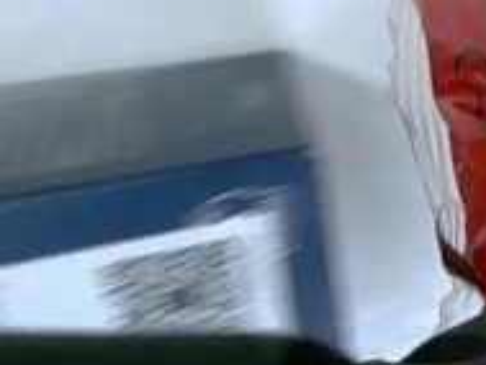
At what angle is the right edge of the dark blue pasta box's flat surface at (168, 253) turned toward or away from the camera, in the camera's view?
away by 3°
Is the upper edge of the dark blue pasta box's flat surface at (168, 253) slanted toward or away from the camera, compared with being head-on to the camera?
toward
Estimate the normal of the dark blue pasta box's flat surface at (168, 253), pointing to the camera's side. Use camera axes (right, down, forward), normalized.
[0.09, 0.35, -0.93]
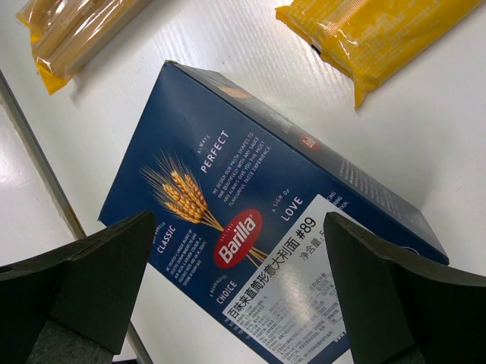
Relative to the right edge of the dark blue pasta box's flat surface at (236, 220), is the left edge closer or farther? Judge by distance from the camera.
farther
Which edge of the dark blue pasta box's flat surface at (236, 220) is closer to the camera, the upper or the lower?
upper
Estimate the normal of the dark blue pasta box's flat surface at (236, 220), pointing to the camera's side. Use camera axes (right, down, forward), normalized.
[-0.36, 0.26, -0.89]
